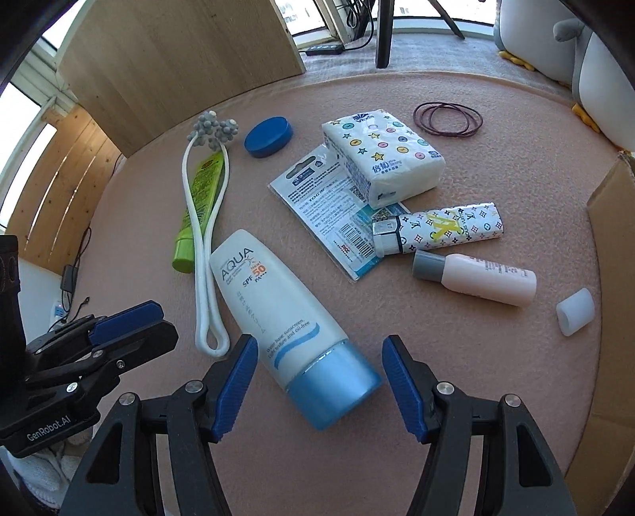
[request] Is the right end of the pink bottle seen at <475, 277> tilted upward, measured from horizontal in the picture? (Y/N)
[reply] N
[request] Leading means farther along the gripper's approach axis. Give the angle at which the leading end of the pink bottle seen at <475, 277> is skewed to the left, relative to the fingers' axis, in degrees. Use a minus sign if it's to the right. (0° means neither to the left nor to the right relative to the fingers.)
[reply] 59
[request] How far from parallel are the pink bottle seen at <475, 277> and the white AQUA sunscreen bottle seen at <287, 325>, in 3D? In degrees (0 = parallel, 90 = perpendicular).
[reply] 30°.
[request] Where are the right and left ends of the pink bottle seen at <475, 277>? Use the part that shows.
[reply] <535, 293> and <412, 263>
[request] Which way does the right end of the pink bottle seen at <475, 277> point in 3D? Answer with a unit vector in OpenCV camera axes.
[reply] (0.85, 0.17, -0.50)
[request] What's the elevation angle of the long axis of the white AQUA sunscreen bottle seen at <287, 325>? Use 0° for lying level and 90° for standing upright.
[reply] 1°.
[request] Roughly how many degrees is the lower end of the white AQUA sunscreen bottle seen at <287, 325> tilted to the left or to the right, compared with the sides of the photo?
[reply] 36° right.
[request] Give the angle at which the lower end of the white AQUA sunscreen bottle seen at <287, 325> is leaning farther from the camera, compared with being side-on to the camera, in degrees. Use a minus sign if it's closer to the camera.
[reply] -29
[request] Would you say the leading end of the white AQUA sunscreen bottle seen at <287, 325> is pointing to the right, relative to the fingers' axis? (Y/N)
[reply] N
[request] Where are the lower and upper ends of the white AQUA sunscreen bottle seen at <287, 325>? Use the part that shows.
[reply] <353, 409> and <227, 237>
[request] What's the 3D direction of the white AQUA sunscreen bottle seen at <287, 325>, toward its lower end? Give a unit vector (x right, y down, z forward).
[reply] (0.59, 0.62, -0.52)
